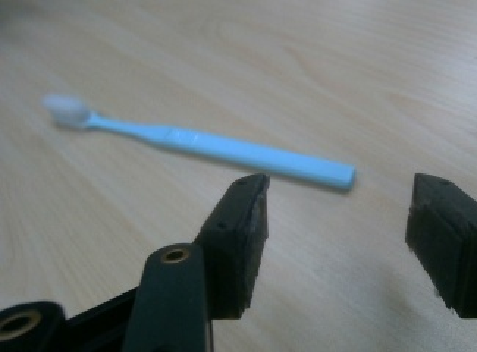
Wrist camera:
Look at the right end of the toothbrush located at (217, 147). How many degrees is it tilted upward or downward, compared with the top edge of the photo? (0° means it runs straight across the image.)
downward by 12°
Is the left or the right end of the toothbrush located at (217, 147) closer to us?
the right end
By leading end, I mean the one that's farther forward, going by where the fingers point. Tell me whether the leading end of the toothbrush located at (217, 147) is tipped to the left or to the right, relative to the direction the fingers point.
to the left
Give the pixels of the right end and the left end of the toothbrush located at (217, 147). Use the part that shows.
(354, 177) and (40, 109)
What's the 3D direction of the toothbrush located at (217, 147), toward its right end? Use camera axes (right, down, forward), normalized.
(0.86, 0.21, -0.47)
